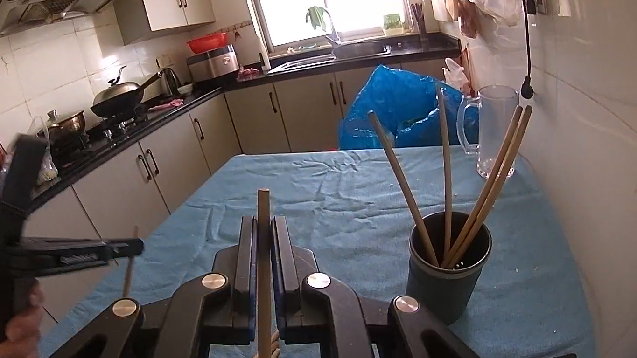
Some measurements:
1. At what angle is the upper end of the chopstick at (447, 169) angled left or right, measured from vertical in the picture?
3° left
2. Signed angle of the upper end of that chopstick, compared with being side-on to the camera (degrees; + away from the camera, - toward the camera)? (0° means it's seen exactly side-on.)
-6
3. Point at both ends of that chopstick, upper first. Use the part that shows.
(437, 82) and (445, 257)
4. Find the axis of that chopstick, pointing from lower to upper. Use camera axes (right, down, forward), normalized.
[-0.08, -0.99, -0.09]
